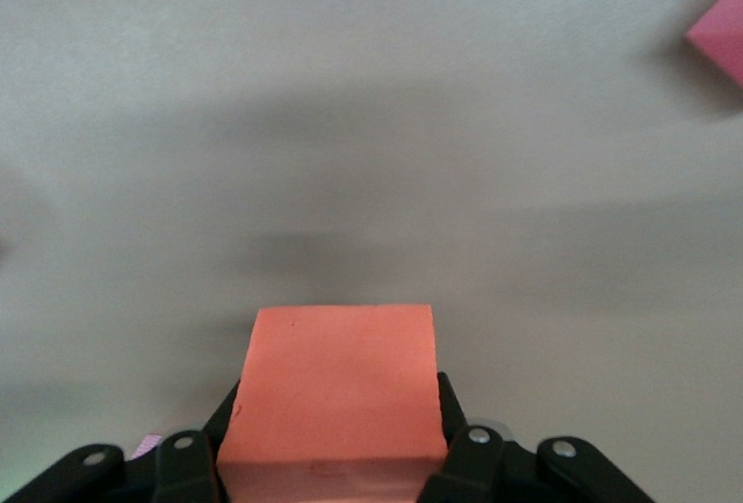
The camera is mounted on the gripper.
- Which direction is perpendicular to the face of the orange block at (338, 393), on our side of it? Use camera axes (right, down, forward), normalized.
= x=0.00, y=-0.83, z=-0.56
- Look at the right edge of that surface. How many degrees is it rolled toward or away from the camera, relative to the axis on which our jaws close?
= Away by 1 degree
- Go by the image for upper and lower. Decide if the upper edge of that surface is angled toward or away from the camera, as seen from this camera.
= Away
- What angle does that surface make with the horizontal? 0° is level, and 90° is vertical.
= 82 degrees
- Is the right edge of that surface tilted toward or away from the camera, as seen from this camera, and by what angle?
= Toward by 3 degrees
